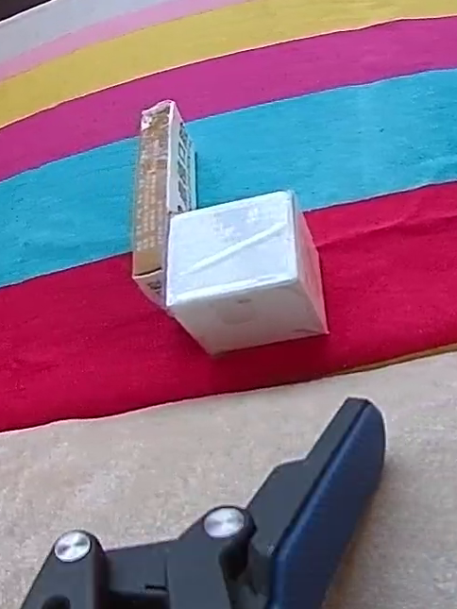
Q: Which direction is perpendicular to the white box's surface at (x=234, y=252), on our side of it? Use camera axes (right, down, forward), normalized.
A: [-0.37, -0.46, -0.81]
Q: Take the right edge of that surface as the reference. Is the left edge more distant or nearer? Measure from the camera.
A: more distant
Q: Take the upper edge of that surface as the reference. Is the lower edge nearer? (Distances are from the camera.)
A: yep
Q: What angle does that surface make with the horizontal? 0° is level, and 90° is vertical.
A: 3°
